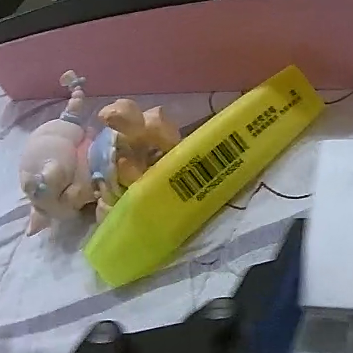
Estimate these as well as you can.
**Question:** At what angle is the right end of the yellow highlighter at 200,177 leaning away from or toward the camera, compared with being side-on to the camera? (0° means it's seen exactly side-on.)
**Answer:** 0 degrees

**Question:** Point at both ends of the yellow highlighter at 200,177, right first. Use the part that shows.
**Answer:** 310,83 and 98,274

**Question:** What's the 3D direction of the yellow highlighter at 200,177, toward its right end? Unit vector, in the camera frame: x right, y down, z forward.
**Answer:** (0.76, -0.65, -0.05)

